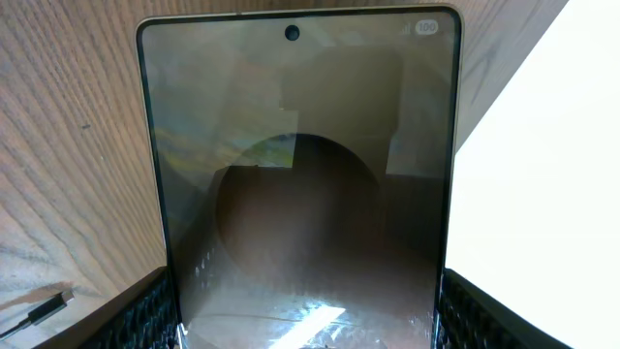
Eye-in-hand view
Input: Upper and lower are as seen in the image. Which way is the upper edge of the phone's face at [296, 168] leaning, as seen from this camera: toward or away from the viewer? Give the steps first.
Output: Normal (right, down, forward): x=-0.08, y=0.24, z=-0.97
Result: Toward the viewer.
